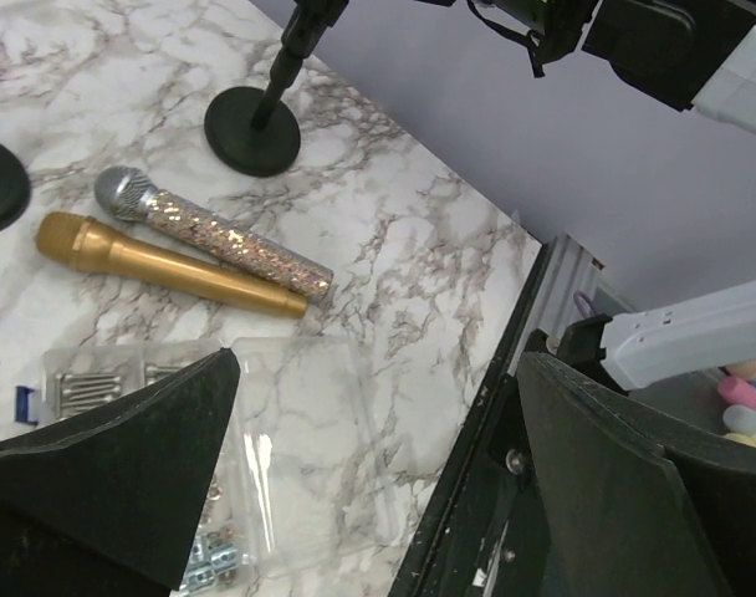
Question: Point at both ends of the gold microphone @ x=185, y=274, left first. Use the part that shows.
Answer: x=38, y=231 and x=305, y=309

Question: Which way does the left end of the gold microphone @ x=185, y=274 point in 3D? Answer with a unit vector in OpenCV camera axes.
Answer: (-0.87, -0.28, -0.40)

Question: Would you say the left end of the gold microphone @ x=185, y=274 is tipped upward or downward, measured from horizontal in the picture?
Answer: upward

